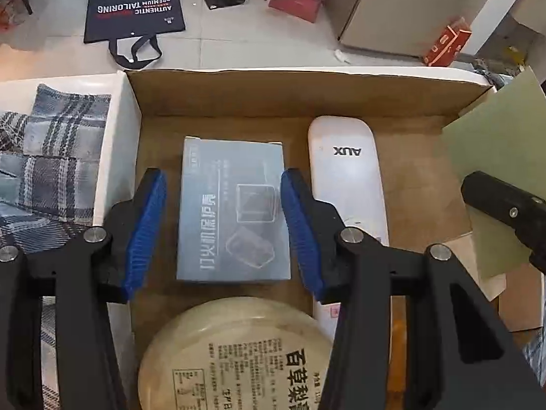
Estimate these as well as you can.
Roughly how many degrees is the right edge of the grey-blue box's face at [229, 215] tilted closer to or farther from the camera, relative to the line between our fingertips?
farther by 6 degrees
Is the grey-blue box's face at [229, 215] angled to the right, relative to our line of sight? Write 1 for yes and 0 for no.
1
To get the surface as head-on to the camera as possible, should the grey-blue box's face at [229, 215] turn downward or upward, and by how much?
turn it down by 11 degrees
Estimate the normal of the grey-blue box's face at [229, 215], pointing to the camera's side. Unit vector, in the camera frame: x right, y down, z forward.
x=0.27, y=-0.23, z=-0.94
